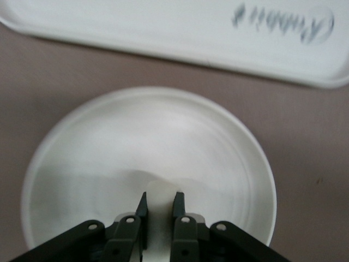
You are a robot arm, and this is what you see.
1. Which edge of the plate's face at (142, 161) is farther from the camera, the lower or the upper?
Lower
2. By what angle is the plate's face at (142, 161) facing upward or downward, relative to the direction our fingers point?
6 deg down
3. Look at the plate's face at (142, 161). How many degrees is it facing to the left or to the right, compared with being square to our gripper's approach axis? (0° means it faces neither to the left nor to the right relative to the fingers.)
2 deg right
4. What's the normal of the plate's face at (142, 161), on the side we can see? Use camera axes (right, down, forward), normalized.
(0.03, 0.18, -0.98)
